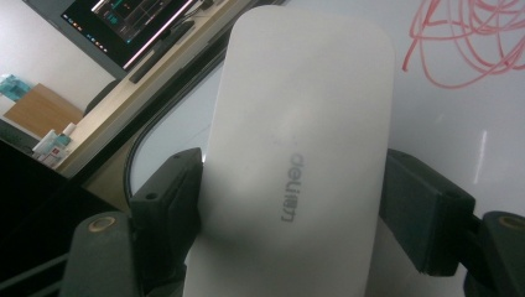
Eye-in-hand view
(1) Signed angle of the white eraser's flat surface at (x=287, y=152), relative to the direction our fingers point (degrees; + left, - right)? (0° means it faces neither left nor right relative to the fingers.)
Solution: 2
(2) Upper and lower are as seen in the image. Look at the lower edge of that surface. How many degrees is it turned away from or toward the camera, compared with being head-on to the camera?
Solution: 5 degrees toward
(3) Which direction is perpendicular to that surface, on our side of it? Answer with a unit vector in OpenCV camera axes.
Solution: [-0.03, -0.10, -0.99]
